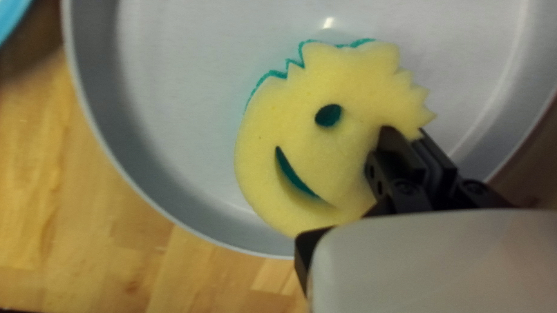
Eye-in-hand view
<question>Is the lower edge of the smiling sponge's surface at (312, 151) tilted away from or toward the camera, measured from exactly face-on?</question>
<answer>Away from the camera.</answer>
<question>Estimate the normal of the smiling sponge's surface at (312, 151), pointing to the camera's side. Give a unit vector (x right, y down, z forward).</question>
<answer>[0.06, 0.39, -0.92]</answer>
